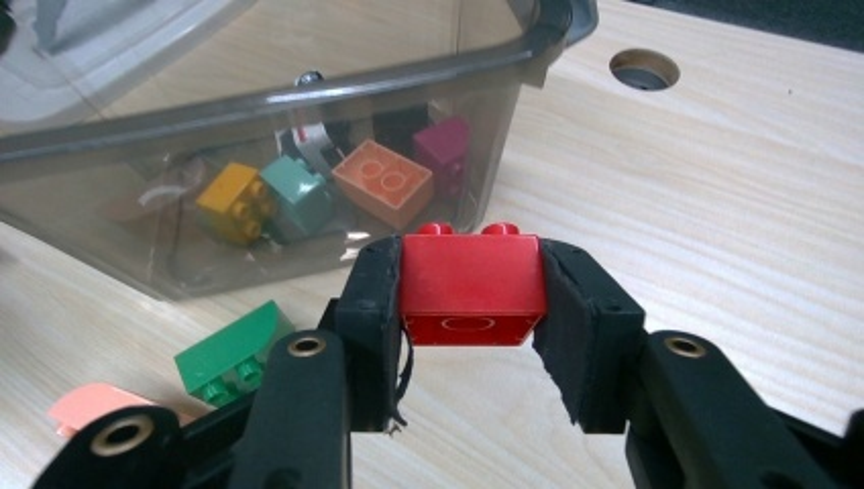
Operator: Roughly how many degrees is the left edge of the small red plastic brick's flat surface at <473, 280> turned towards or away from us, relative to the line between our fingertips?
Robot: 2 degrees away
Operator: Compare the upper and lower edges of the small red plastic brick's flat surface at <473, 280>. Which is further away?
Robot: upper
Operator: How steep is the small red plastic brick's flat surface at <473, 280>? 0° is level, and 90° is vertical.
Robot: 6 degrees
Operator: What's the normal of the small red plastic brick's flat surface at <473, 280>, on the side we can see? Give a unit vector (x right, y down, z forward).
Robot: [-0.03, -0.43, -0.90]
